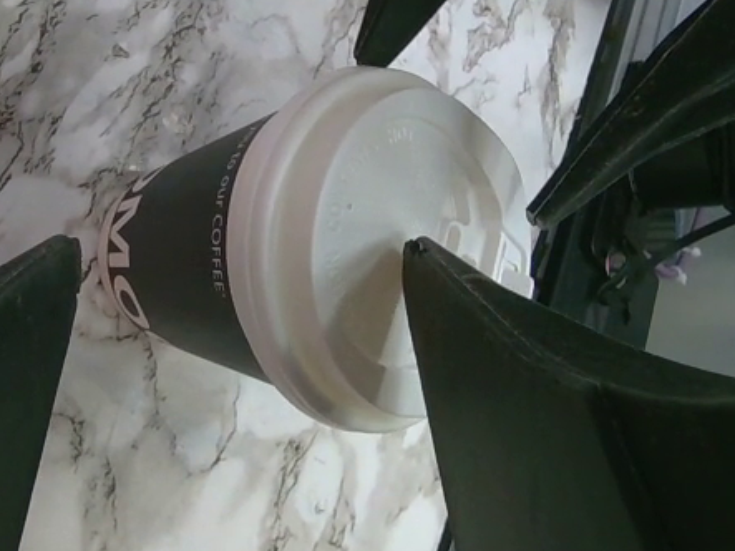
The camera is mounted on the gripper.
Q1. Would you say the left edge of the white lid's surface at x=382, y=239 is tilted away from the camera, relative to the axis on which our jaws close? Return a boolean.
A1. False

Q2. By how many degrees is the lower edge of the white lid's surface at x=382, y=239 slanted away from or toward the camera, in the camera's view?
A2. Away from the camera by 1°

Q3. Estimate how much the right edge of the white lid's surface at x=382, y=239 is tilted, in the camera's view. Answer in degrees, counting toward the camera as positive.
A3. -45

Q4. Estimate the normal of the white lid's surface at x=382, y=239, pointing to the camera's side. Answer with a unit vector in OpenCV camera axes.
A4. x=0.69, y=0.06, z=-0.72

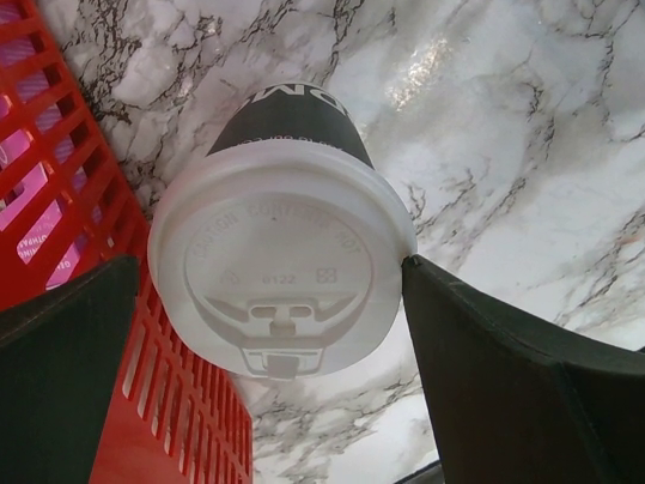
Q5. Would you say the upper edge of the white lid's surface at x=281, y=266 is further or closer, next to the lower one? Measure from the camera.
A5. Closer

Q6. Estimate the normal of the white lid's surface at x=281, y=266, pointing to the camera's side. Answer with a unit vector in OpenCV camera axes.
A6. x=0.03, y=0.60, z=-0.80

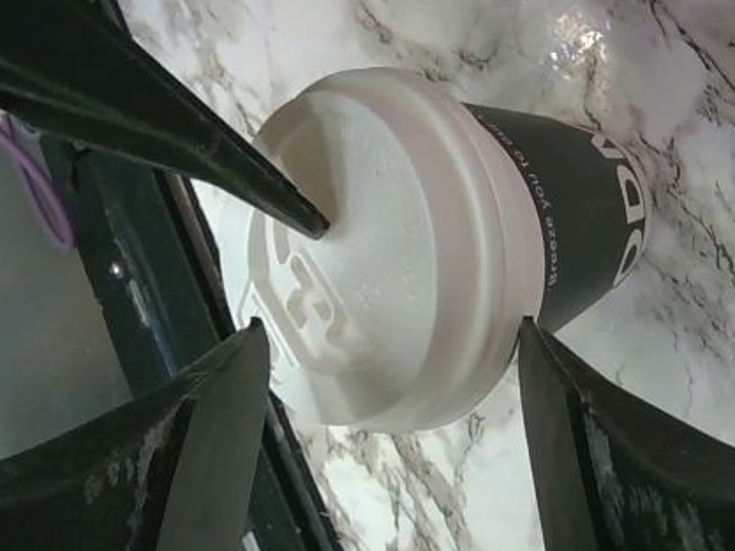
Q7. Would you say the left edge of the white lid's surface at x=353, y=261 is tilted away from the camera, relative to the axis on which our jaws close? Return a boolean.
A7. True

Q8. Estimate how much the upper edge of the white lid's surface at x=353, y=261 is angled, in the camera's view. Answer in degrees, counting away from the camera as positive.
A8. -7

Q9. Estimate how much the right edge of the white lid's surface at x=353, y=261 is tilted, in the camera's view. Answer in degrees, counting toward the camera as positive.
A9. 44

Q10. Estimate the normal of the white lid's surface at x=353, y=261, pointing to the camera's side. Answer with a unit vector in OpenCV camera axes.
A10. x=-0.68, y=0.11, z=-0.72

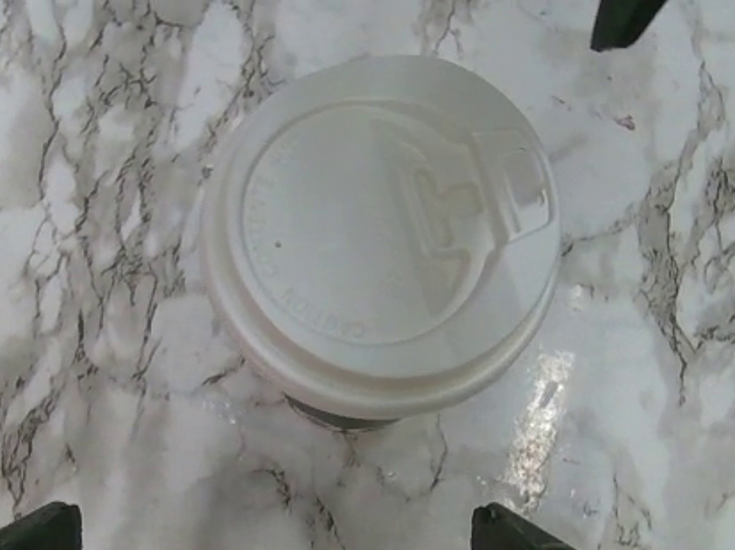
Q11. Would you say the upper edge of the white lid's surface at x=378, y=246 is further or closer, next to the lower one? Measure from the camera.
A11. Further

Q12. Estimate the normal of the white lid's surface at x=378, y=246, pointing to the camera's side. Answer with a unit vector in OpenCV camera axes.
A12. x=0.11, y=-0.34, z=-0.93

